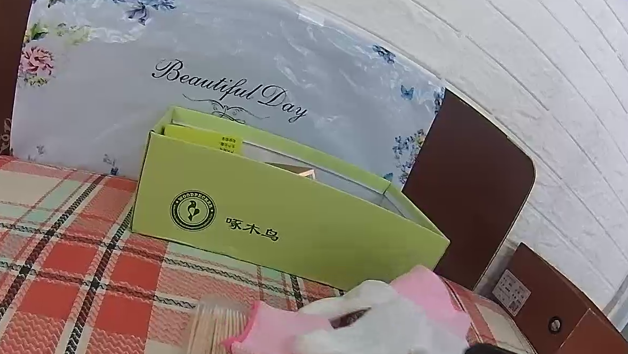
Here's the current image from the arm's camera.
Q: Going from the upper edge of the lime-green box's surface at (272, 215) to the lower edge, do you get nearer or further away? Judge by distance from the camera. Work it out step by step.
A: Normal (right, down, forward): [0.19, 0.34, -0.92]
Result: Further away
